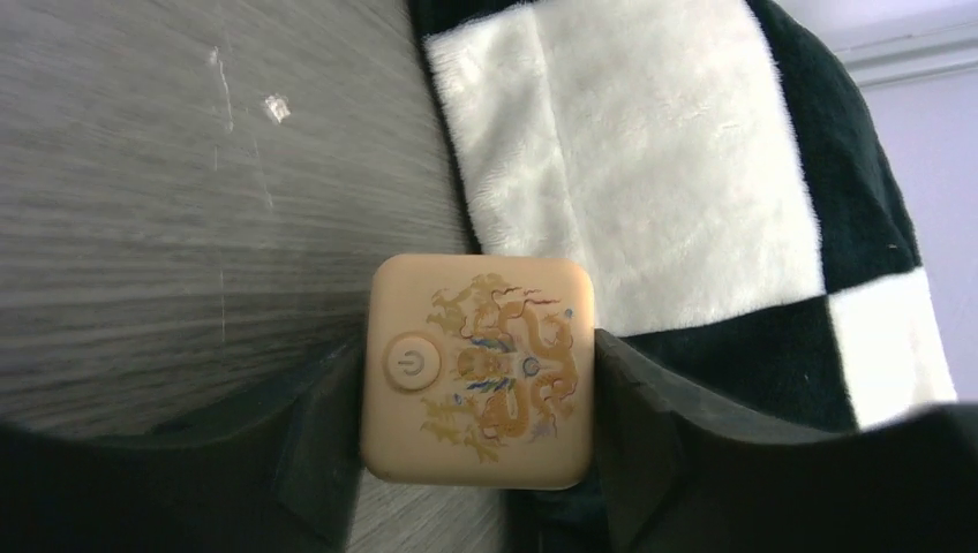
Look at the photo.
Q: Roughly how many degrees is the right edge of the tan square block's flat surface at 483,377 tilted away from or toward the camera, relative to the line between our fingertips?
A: 2 degrees away.
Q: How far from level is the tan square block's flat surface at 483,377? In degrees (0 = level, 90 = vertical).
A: 65 degrees.
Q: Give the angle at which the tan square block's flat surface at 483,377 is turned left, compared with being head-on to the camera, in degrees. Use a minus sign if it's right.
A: -1
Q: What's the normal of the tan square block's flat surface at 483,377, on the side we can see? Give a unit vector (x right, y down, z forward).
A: (0.04, -0.24, -0.97)
